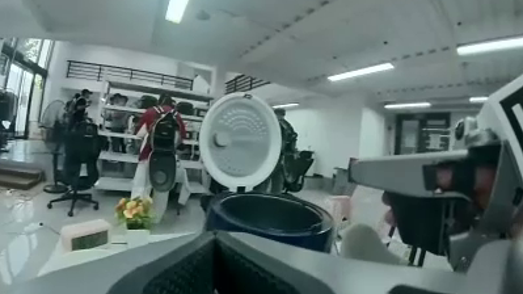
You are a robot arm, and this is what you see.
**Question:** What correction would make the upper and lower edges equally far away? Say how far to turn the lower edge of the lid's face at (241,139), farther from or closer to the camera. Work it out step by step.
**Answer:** Normal (right, down, forward): [0.63, 0.05, -0.78]
Result: Turn it closer to the camera by 1 degree

